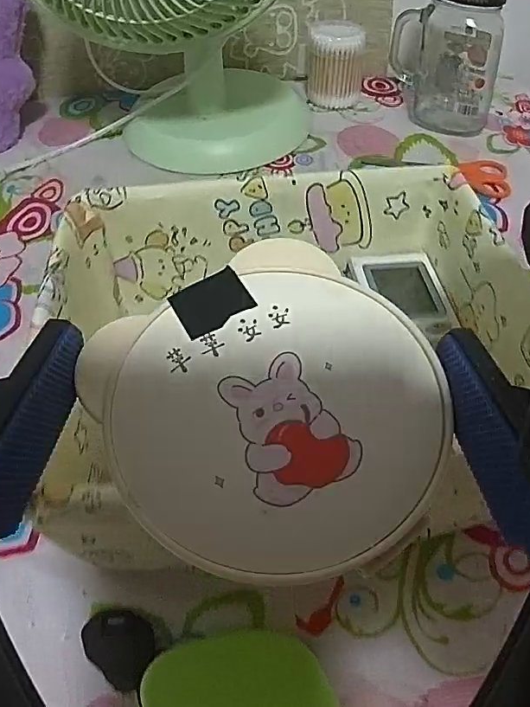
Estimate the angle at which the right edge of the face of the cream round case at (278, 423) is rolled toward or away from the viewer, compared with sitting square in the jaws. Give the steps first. Normal (right, down, forward): (-0.01, -0.46, -0.89)
Line between the fingertips: (1.00, 0.00, 0.03)
Result: Toward the viewer by 2 degrees
